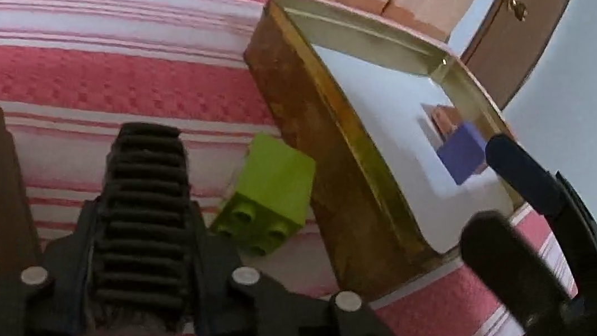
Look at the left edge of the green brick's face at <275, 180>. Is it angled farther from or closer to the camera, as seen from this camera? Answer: Closer
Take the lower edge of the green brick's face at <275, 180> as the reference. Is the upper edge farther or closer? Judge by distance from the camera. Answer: Farther
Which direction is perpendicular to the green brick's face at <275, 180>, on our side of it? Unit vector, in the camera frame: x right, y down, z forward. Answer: (0.50, -0.58, -0.65)
